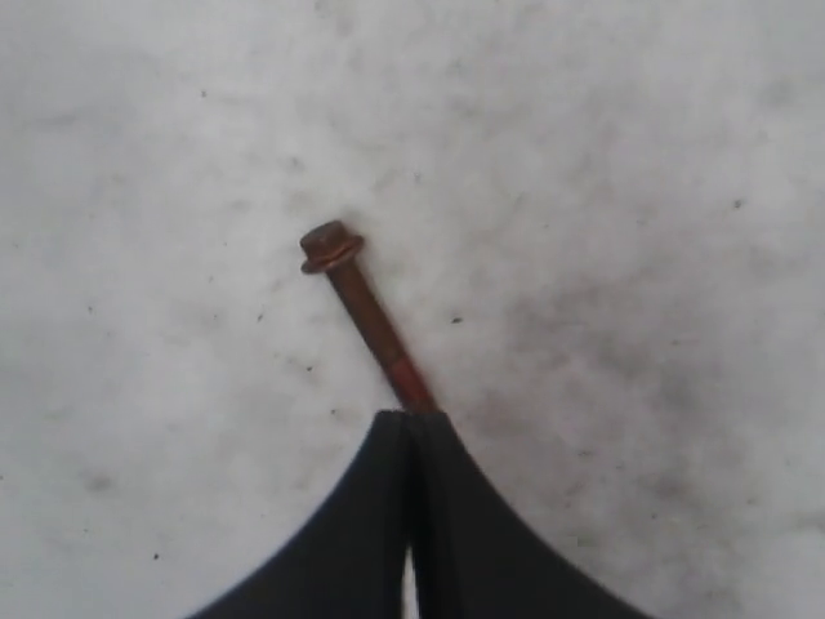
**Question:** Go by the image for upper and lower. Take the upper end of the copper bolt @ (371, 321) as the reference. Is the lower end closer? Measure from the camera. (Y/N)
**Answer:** N

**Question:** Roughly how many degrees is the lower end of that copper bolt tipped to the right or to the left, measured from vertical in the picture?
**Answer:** 30° right

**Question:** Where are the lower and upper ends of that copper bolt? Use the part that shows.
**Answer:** (426, 415) and (316, 228)

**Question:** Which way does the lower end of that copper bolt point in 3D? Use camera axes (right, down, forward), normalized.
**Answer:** [0.45, 0.81, 0.37]

